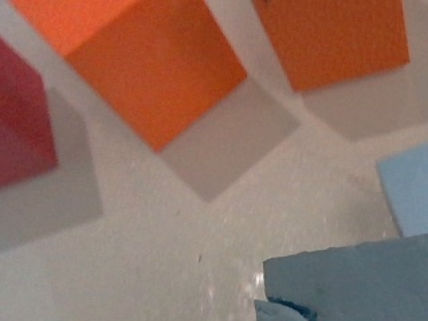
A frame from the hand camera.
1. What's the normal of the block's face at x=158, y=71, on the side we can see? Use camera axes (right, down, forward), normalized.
(0.54, 0.55, -0.64)
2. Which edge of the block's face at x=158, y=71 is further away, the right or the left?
The right edge
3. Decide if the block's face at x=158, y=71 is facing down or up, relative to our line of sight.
Down
